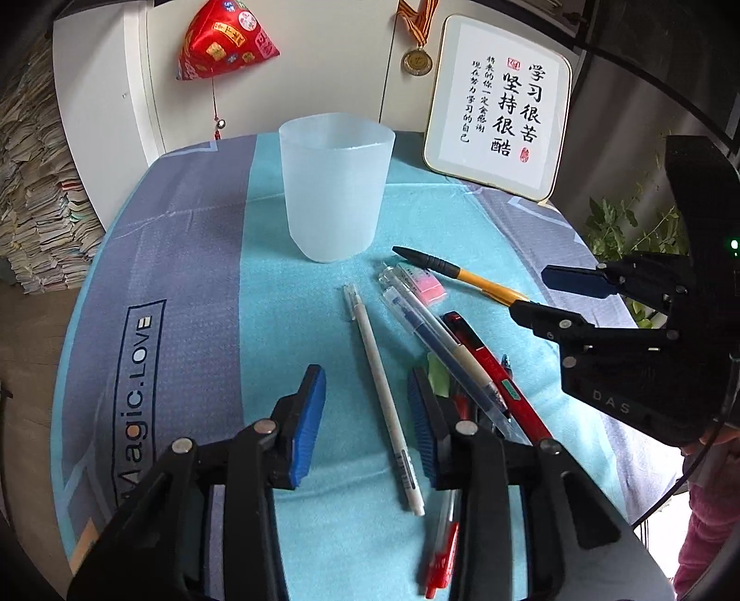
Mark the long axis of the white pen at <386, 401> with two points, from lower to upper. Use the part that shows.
<420, 516> and <352, 282>

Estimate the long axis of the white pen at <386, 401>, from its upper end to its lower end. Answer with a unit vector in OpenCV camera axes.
[0.25, 0.80, -0.55]

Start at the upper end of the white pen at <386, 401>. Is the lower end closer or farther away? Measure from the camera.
Closer

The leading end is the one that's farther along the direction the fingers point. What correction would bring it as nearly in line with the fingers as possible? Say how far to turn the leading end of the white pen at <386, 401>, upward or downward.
Turn it 40° downward

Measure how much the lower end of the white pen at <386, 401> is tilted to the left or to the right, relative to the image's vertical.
16° to the right

